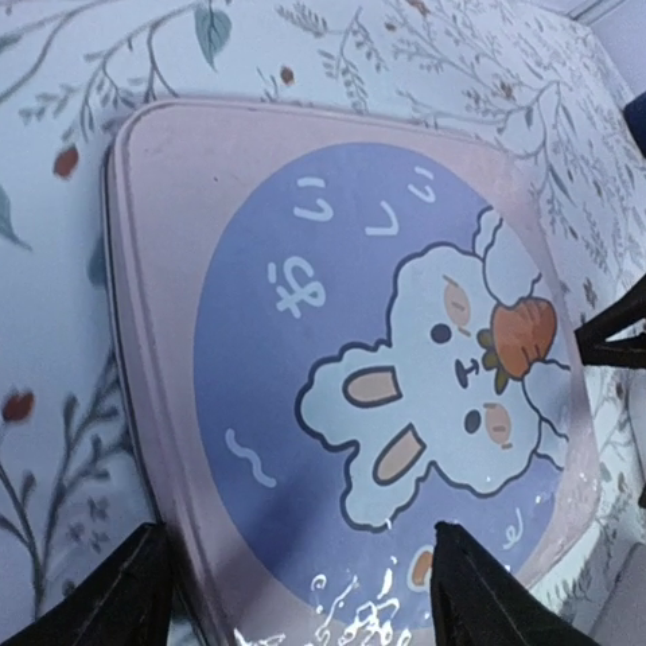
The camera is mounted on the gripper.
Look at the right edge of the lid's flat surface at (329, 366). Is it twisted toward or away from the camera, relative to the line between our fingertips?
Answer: Away from the camera
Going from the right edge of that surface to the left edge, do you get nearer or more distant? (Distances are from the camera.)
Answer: Nearer
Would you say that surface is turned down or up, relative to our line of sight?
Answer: Up
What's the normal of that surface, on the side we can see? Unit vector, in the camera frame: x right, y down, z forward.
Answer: x=0.51, y=-0.23, z=-0.83
